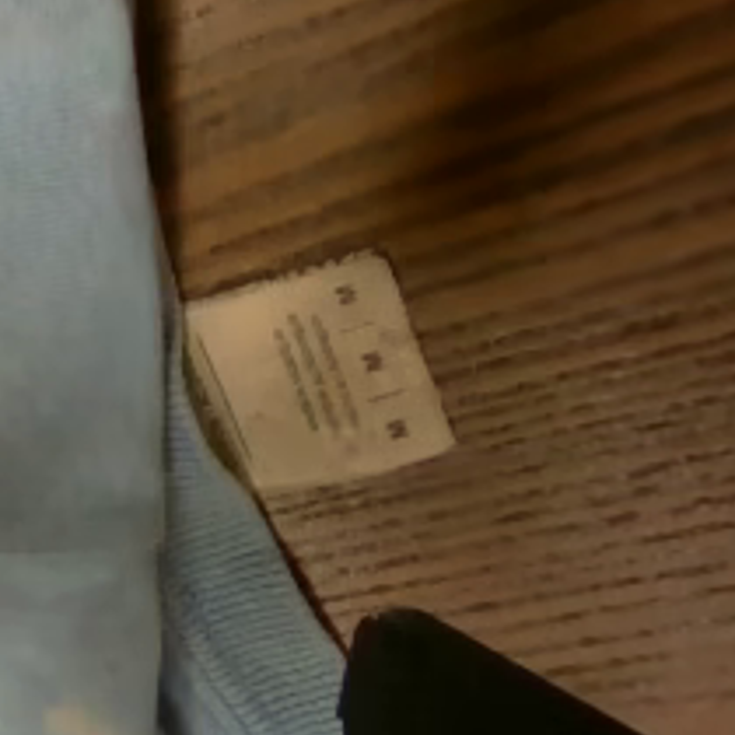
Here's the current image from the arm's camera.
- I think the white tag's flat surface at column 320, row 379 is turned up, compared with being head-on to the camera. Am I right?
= no
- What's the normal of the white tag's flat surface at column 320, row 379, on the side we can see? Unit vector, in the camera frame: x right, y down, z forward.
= [-0.03, 0.40, -0.92]
